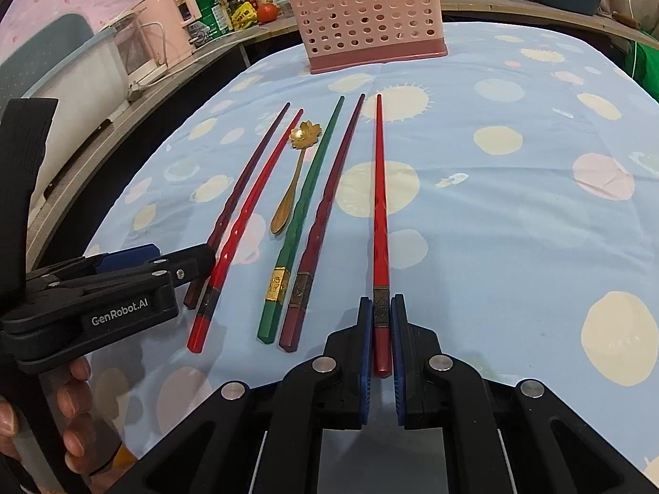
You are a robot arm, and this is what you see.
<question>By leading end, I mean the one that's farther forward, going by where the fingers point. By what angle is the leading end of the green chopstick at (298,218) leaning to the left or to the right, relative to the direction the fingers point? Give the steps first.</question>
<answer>Ends: upper (343,96); lower (264,343)
Axis, lower to upper (right, down, forward): [0.17, -0.80, 0.57]
Fingers: [0.17, -0.30, 0.94]
Result: Right by 4°</answer>
